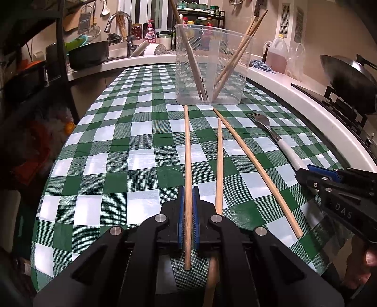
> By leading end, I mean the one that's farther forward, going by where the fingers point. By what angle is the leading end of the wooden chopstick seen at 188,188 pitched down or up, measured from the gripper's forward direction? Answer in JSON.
{"direction": "up", "degrees": 28}
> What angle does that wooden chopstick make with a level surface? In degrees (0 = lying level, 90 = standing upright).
0°
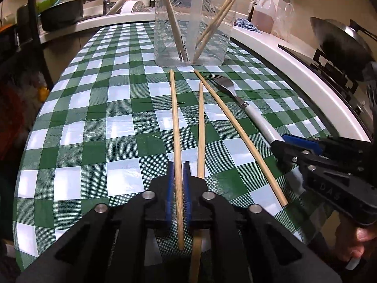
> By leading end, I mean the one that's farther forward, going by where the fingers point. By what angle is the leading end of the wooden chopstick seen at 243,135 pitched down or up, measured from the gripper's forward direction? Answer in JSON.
{"direction": "up", "degrees": 34}
